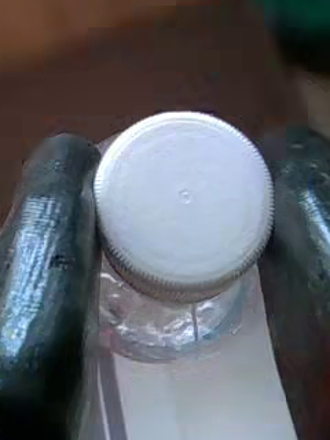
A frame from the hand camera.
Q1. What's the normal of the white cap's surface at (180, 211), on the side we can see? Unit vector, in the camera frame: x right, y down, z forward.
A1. [0.05, -0.28, -0.96]

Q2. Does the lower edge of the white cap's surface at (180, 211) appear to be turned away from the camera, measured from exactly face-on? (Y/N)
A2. N

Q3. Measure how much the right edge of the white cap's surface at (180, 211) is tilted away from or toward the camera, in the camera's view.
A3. away from the camera by 5°

